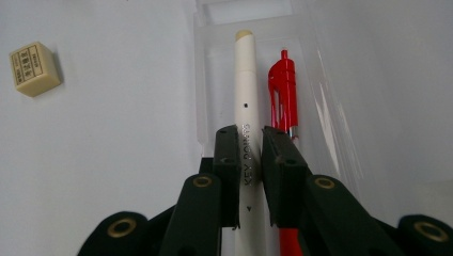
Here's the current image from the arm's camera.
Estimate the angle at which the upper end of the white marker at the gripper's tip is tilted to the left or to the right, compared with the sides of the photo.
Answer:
2° to the left.
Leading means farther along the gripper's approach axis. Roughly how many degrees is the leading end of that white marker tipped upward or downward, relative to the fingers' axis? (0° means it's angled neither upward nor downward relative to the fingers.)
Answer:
56° upward.
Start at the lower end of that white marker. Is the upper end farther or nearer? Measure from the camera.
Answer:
Farther.
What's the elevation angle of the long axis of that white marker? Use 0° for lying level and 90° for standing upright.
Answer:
4°.
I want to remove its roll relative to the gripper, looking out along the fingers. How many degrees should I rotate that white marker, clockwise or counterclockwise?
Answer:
Turn it 1° clockwise.
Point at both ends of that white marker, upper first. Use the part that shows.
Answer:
(244, 30) and (253, 255)
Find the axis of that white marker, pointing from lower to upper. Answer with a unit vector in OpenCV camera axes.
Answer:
(-0.01, -0.96, 0.28)
